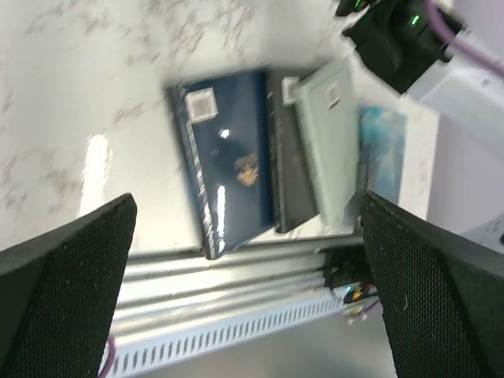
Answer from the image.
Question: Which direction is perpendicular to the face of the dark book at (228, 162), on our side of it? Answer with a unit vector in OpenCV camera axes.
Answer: x=0.63, y=0.16, z=-0.76

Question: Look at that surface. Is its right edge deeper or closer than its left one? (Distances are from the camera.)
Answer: deeper

